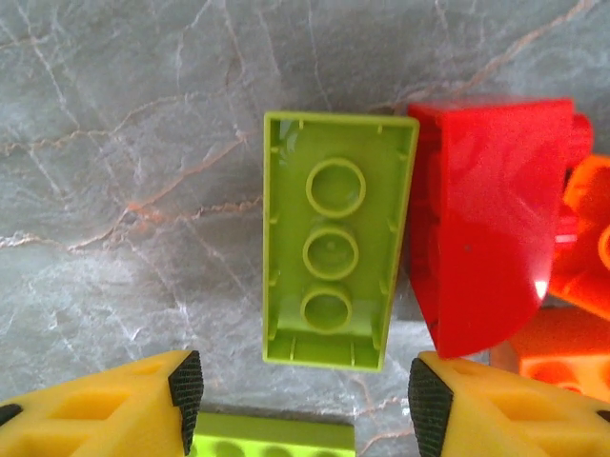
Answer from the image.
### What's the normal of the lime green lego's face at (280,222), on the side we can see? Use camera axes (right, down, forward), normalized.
x=-0.17, y=0.33, z=-0.93

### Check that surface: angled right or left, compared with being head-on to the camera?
left

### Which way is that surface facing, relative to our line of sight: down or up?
down

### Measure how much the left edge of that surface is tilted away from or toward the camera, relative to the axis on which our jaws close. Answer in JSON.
{"direction": "away", "degrees": 9}

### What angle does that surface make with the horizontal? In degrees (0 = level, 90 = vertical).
5°

